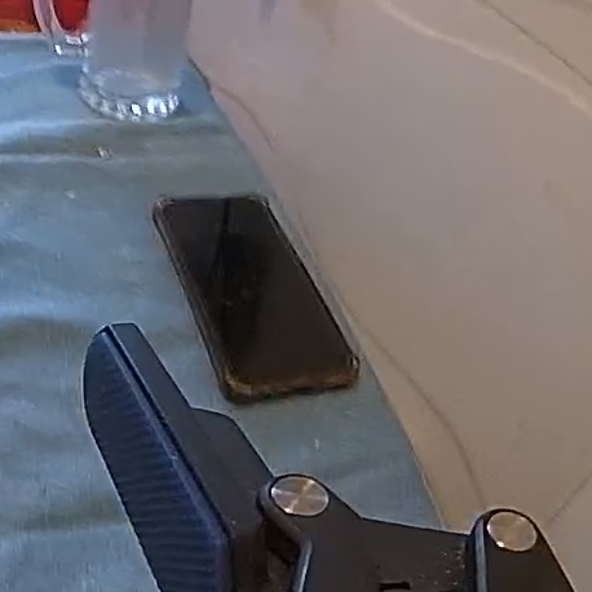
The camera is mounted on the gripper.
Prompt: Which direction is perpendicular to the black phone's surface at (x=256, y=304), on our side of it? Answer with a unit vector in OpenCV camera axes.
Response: (0.26, -0.74, -0.62)

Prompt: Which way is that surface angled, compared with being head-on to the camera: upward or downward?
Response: up

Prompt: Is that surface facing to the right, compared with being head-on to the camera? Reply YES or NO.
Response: YES

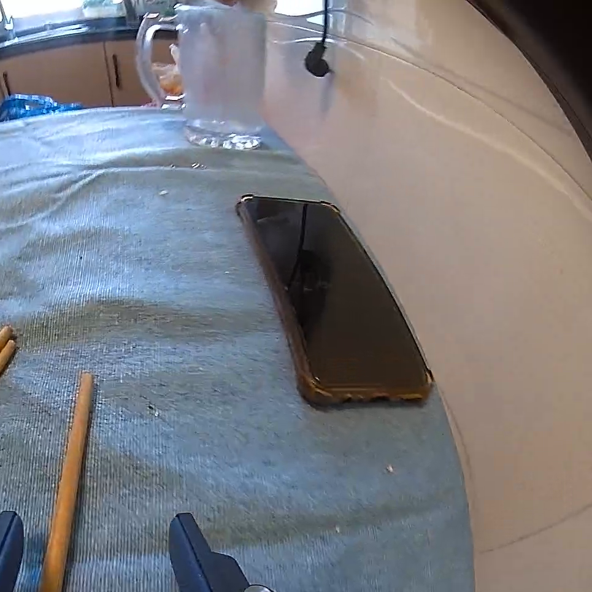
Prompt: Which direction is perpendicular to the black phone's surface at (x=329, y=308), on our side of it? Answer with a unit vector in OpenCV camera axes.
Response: (0.26, -0.71, -0.66)

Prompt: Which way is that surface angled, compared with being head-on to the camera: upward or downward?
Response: up

